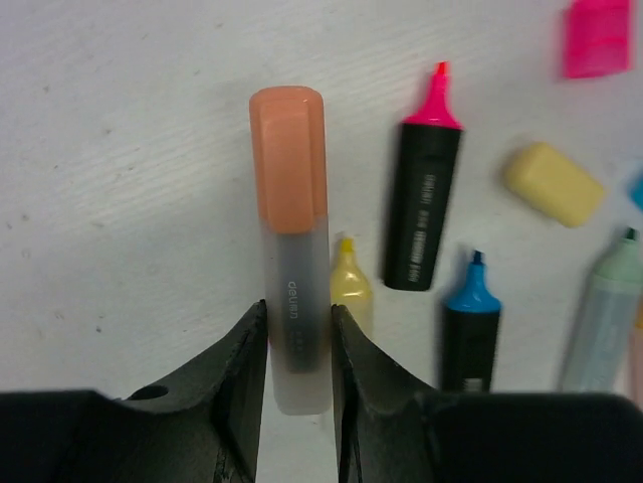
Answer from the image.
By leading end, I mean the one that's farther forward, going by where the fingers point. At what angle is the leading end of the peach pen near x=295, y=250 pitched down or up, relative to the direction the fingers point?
up by 59 degrees
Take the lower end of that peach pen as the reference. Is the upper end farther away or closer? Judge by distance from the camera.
closer
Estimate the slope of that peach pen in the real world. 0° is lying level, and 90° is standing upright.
5 degrees
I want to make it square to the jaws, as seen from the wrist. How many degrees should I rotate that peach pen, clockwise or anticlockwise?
turn it clockwise by 3 degrees
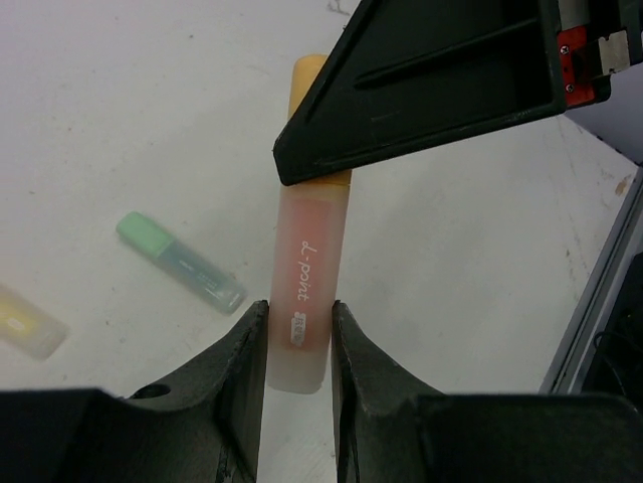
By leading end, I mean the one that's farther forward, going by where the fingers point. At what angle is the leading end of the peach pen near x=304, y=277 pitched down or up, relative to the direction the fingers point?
up by 51 degrees
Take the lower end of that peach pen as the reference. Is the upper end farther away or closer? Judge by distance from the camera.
closer
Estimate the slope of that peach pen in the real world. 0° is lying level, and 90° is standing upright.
36 degrees
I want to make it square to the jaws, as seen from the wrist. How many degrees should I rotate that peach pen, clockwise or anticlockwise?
turn it anticlockwise by 7 degrees
